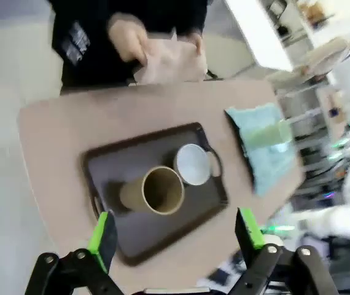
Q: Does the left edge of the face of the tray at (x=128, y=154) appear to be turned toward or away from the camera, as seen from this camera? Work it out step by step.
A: Normal (right, down, forward): (0.56, -0.24, -0.79)
Result: toward
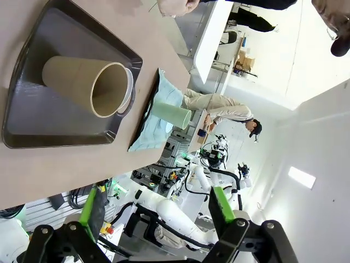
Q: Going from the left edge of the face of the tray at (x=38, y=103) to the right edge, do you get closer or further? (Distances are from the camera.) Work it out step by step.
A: Normal (right, down, forward): (0.90, 0.36, -0.25)
Result: further
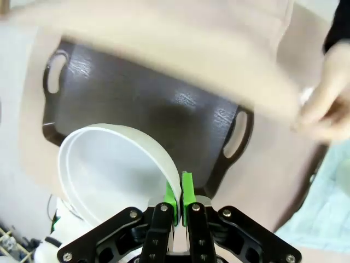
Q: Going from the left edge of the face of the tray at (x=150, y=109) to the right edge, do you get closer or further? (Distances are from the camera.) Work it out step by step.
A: Normal (right, down, forward): (-0.14, 0.17, -0.98)
Result: closer
